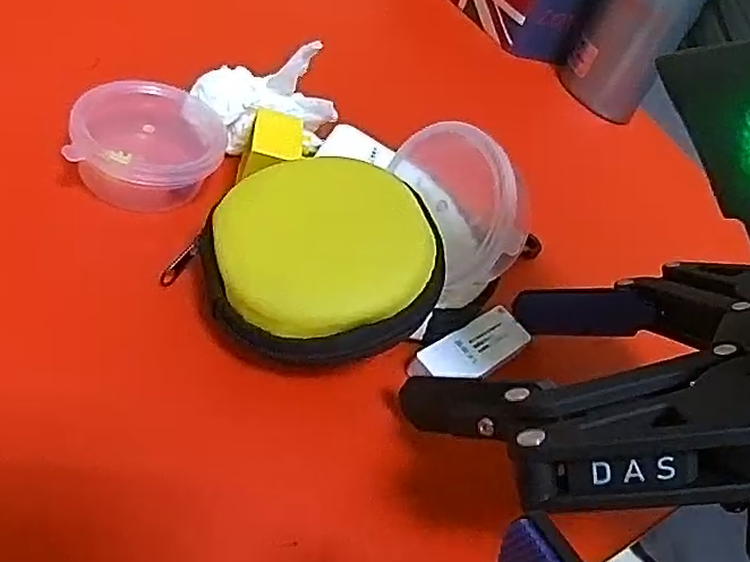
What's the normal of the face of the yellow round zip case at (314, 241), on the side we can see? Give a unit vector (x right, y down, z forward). [0.11, -0.56, -0.82]
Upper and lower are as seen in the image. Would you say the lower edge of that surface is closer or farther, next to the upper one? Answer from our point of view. closer
